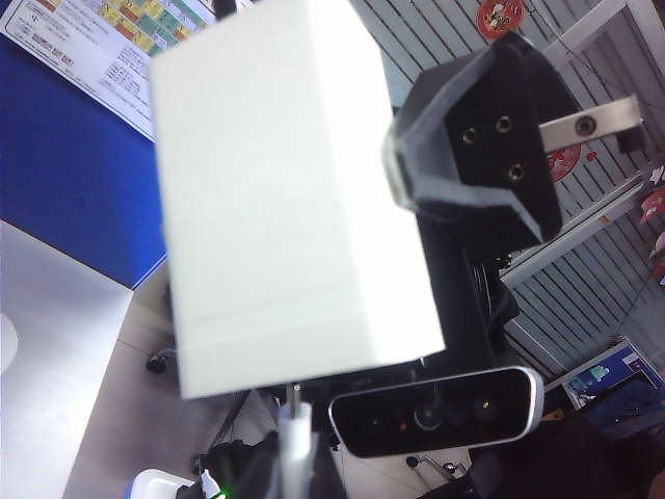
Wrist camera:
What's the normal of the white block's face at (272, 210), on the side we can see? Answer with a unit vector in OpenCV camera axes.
x=-0.38, y=-0.13, z=-0.91

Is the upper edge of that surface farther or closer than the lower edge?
Farther

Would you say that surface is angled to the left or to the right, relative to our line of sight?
To the left

